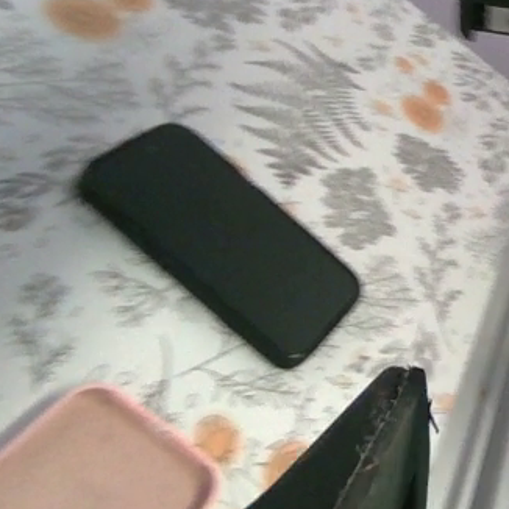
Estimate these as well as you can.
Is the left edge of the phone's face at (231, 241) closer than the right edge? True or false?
True.

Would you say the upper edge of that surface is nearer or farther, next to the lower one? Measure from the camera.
Farther.

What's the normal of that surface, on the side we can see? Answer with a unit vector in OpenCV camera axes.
x=0.35, y=-0.52, z=-0.78

